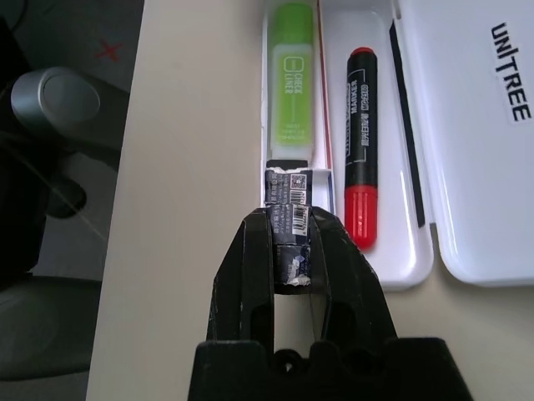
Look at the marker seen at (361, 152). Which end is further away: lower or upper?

The upper end

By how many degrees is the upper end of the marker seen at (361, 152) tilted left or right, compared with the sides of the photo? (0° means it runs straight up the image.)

0°

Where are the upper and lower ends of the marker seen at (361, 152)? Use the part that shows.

(361, 47) and (361, 249)

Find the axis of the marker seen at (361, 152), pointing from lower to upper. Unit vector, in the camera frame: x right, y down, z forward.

(0.08, -0.96, 0.26)

